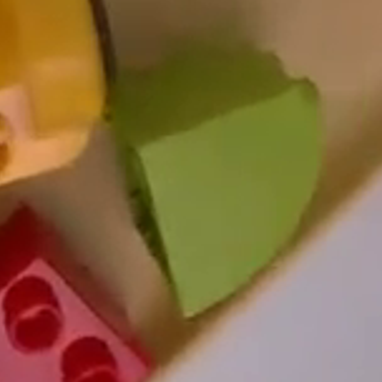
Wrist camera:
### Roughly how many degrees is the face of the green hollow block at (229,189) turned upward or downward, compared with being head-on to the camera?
21 deg downward

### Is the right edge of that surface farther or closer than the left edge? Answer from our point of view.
Farther

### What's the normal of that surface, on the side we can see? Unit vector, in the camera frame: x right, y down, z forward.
x=0.29, y=0.35, z=-0.89

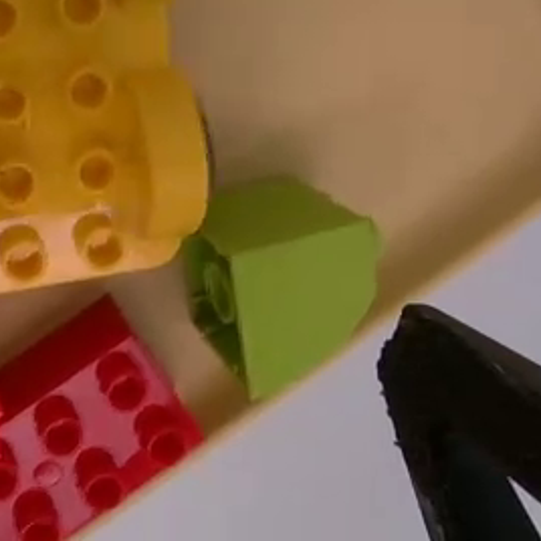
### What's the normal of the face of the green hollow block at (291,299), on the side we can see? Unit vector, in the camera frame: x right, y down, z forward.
x=0.43, y=0.32, z=-0.84

